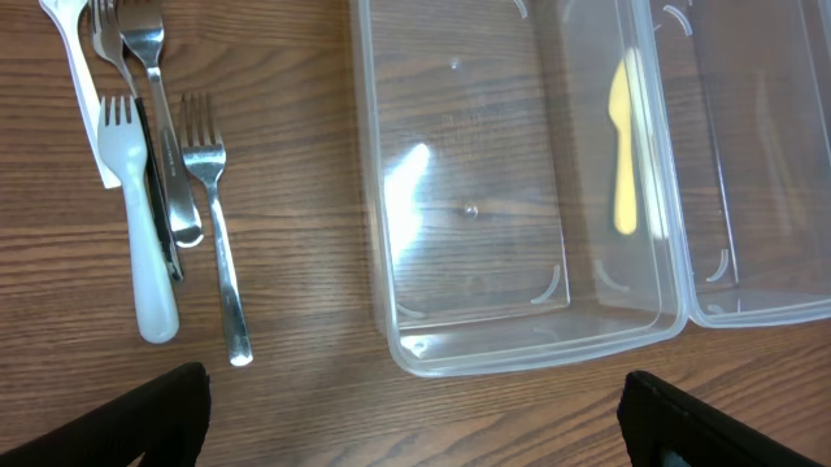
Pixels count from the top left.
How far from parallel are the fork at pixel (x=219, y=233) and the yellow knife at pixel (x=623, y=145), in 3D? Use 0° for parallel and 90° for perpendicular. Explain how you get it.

Ends: upper (x=195, y=95); lower (x=243, y=365)
Axis, lower to upper (right, down, forward): [-0.19, -0.98, 0.05]
Other ends: upper (x=618, y=52); lower (x=627, y=234)
Other axis, lower to upper: [-0.09, -0.99, -0.08]
Result: 10 degrees.

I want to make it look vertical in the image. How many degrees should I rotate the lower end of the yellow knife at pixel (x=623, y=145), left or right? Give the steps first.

Ends: lower (x=627, y=234); upper (x=618, y=52)
Result: Turn it 3 degrees left.

